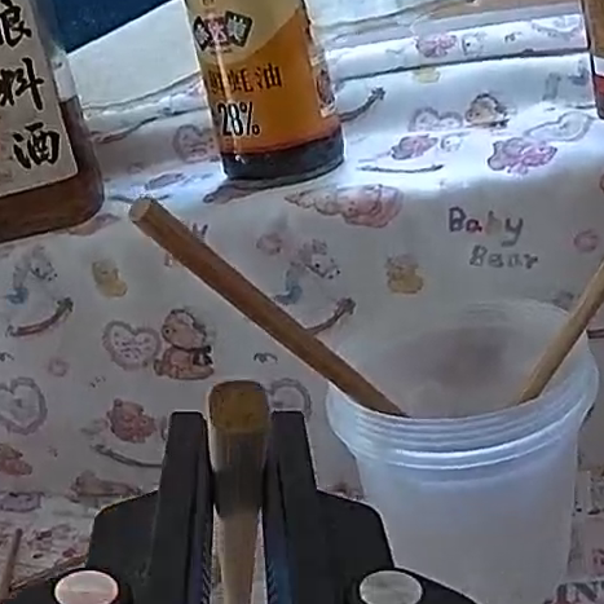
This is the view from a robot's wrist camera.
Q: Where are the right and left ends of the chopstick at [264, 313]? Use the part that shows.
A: [397, 419] and [133, 205]
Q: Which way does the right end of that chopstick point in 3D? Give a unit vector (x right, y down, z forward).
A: x=0.54, y=0.47, z=0.70
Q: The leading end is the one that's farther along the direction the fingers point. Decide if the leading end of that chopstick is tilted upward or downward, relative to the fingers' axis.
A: down
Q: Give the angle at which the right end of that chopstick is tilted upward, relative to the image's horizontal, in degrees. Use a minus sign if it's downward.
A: -39
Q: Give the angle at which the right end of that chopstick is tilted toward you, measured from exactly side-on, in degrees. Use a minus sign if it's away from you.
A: -45
